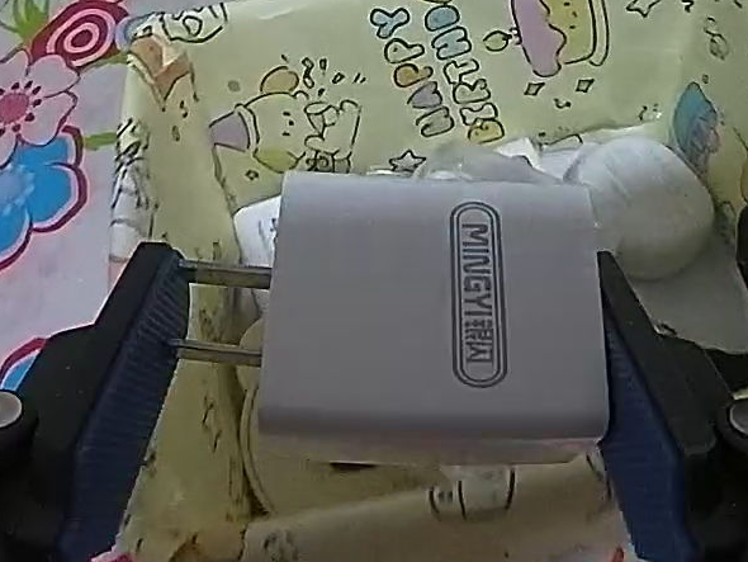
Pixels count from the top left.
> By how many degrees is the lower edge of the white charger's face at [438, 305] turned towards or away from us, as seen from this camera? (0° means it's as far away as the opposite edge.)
19 degrees towards.
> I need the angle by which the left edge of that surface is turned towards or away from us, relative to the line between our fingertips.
0 degrees.
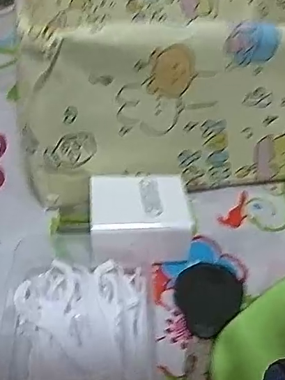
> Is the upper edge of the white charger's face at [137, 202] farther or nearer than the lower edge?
Farther.
